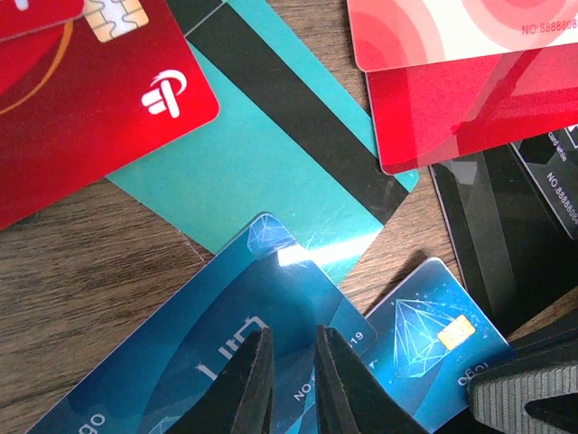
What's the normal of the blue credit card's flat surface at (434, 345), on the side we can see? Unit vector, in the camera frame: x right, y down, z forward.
x=0.17, y=0.16, z=-0.97
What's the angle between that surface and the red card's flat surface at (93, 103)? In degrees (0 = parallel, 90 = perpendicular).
8 degrees
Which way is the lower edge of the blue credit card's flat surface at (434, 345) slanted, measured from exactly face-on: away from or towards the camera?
Away from the camera
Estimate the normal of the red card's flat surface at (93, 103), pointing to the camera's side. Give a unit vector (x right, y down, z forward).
x=0.30, y=0.19, z=-0.93
